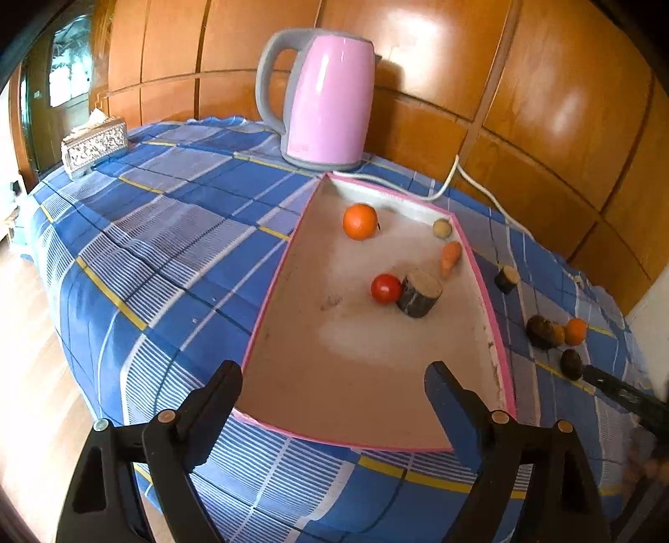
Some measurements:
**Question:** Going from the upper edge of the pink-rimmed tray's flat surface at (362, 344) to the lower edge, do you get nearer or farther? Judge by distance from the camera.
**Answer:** Nearer

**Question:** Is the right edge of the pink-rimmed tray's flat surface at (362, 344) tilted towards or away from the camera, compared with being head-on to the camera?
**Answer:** Away from the camera

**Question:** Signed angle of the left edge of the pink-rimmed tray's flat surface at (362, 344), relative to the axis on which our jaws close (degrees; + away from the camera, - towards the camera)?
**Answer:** -11

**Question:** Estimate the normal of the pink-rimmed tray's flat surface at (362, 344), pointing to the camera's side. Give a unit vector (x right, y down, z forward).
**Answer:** (0.21, -0.70, -0.69)

